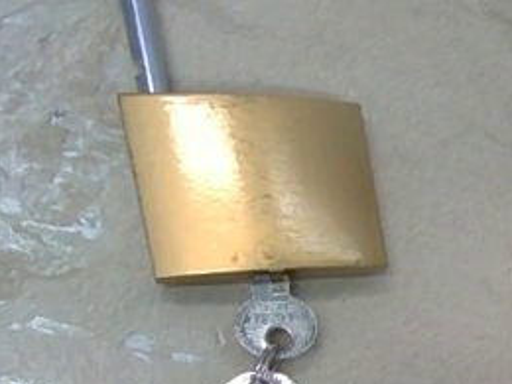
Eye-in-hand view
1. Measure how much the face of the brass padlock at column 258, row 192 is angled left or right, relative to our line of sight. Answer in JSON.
{"direction": "right", "degrees": 6}
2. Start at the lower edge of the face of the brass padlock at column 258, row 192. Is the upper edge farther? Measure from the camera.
Yes.
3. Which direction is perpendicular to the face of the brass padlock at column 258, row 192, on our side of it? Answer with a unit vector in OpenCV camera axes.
x=0.10, y=-0.26, z=-0.96
